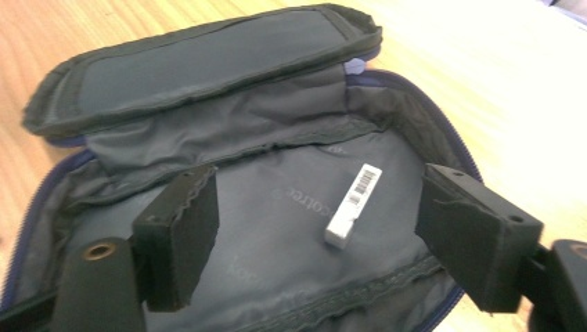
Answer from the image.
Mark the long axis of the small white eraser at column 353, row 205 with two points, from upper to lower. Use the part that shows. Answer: column 373, row 166 and column 331, row 244
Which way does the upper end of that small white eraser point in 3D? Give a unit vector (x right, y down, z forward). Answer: (0.51, -0.76, 0.39)
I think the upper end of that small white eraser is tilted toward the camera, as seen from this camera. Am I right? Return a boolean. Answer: false
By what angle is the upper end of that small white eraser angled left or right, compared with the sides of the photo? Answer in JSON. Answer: {"direction": "right", "degrees": 28}
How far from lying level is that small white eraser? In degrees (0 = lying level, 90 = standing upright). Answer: 3 degrees
